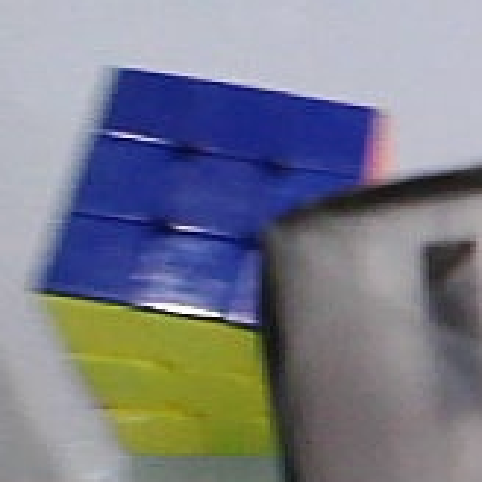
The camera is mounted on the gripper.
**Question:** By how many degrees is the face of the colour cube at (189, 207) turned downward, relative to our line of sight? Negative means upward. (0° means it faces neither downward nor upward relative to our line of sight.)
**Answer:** -38

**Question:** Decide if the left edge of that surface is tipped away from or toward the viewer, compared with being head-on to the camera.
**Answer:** Away from the viewer.

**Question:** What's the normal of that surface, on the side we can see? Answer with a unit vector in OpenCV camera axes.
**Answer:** [-0.10, -0.59, -0.80]

